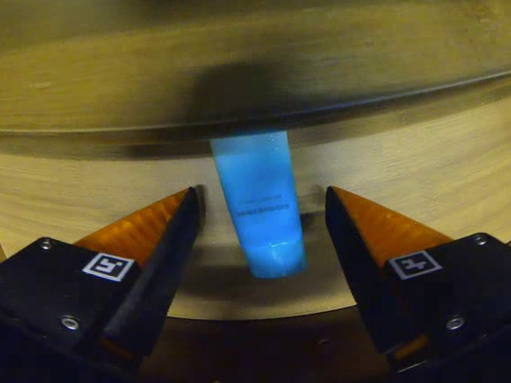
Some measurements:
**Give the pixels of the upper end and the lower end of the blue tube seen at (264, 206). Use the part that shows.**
(247, 134) and (281, 276)

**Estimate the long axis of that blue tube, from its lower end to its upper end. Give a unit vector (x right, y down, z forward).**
x=-0.18, y=-0.93, z=-0.33

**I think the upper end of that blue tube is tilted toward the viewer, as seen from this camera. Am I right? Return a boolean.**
true

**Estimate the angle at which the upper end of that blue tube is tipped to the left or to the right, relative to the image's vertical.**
13 degrees to the left

